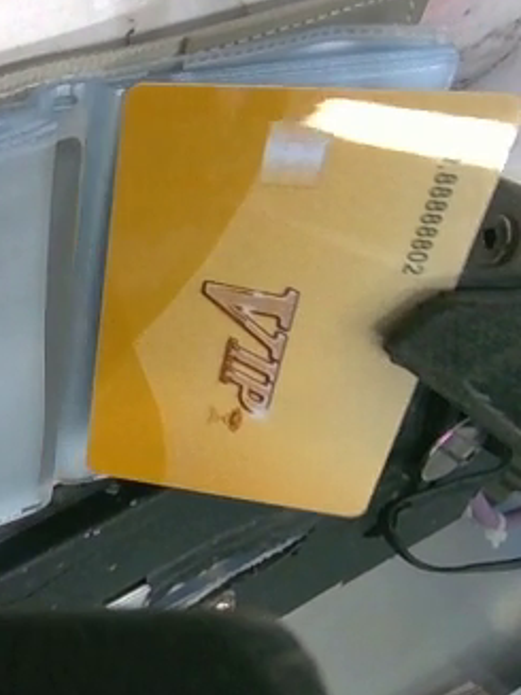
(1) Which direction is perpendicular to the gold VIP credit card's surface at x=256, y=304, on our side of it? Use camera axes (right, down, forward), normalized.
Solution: (0.06, 0.54, -0.84)
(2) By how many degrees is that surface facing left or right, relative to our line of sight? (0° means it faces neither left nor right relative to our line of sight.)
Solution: 4° right
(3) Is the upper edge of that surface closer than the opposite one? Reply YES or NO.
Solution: YES
